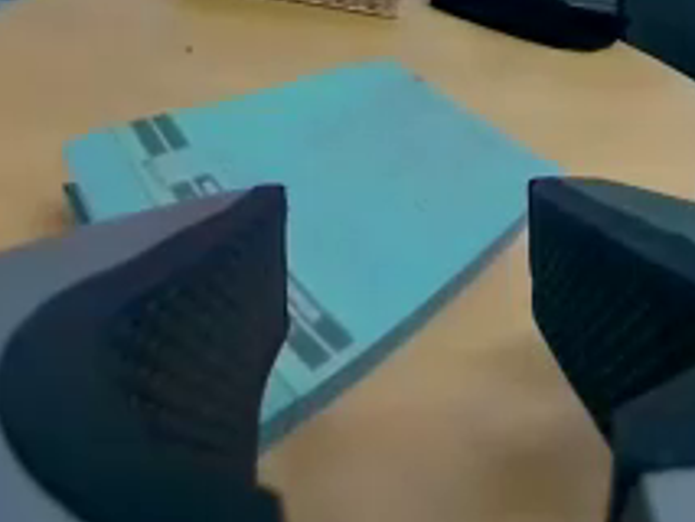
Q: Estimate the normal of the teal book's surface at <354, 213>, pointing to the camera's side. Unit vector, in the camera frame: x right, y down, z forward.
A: x=0.18, y=-0.62, z=-0.77
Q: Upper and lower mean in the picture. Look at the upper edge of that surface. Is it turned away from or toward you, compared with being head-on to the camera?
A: Away from me.
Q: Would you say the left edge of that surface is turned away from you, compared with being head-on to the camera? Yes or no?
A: No.
